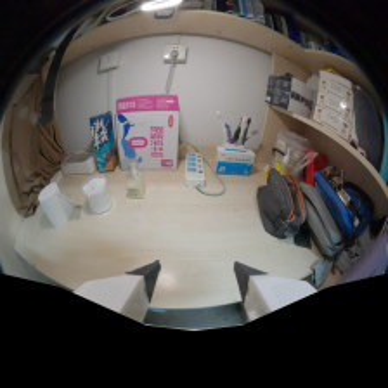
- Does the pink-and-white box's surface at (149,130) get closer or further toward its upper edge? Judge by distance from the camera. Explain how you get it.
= Normal (right, down, forward): [0.09, 0.63, -0.77]
Result: Closer.
